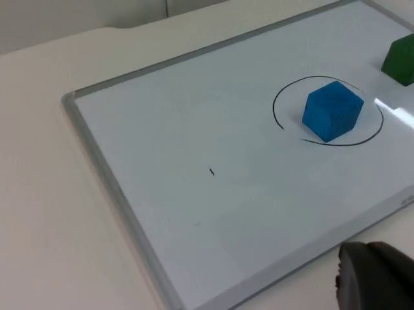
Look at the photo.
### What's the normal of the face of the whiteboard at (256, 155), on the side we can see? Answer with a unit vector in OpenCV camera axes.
[-0.02, -0.67, -0.74]

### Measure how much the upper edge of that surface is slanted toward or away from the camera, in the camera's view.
away by 42°

